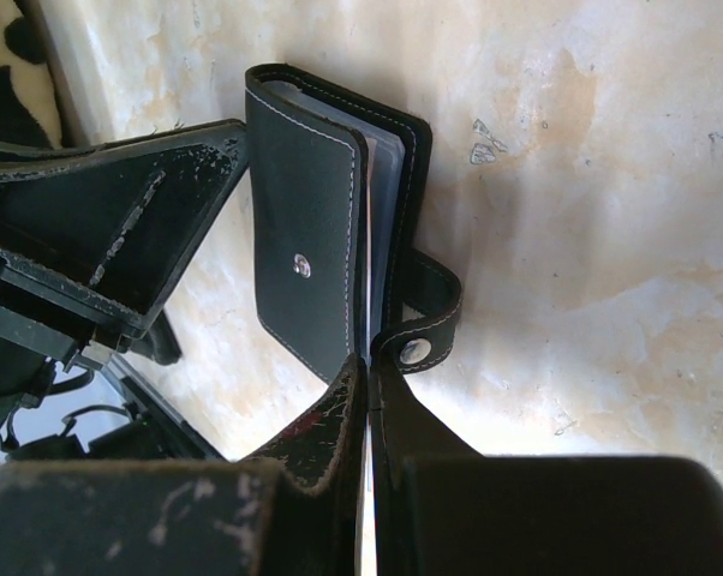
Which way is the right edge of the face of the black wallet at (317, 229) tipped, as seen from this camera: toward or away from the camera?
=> Toward the camera.
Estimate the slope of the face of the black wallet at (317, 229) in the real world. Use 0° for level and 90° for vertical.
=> 2°.
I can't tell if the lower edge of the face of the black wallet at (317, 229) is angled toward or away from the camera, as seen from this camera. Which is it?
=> Away from the camera.
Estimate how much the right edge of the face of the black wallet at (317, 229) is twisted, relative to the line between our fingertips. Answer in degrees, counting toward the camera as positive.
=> 46
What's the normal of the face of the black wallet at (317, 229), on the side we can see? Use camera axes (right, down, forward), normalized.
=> (-0.75, 0.31, -0.59)
